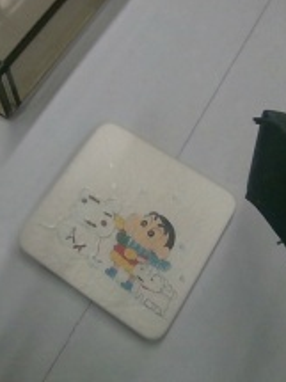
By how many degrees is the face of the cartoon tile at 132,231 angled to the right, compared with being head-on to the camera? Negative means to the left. 3
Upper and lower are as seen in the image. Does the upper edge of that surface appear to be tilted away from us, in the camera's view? yep
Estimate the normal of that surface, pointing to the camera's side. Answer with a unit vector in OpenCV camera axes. x=0.08, y=-0.30, z=-0.95
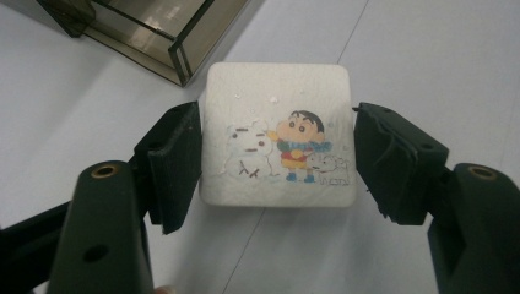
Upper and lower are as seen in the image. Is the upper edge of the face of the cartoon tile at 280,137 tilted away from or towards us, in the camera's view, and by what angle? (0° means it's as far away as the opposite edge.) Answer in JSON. {"direction": "away", "degrees": 16}
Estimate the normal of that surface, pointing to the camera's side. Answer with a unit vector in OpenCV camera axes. x=-0.03, y=-0.24, z=-0.97
